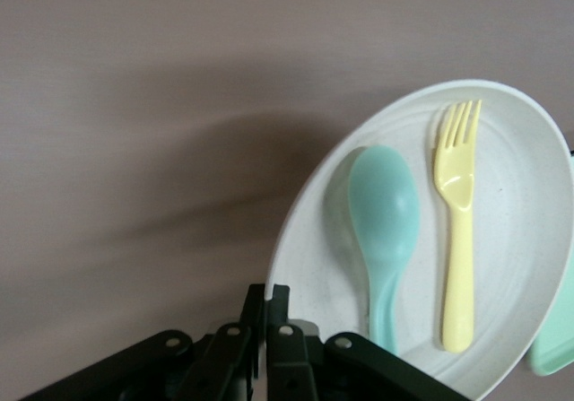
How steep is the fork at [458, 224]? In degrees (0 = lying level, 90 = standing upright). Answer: 2°
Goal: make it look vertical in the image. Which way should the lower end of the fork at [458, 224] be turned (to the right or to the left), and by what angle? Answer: Turn it to the left by 1°
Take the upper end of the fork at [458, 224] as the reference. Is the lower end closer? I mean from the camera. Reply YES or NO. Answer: NO
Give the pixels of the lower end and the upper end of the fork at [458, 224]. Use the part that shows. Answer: [461, 354] and [455, 102]
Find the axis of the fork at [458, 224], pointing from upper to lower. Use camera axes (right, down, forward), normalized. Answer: x=0.19, y=0.91, z=0.36
